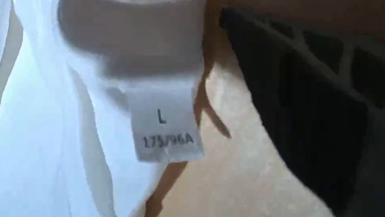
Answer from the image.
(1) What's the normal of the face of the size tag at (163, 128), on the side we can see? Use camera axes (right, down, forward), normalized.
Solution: (0.29, -0.21, -0.93)
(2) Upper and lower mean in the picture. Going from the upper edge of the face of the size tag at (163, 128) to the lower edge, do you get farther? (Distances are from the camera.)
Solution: No.
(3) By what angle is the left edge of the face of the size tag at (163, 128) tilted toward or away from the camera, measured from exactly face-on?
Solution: Toward by 14 degrees.
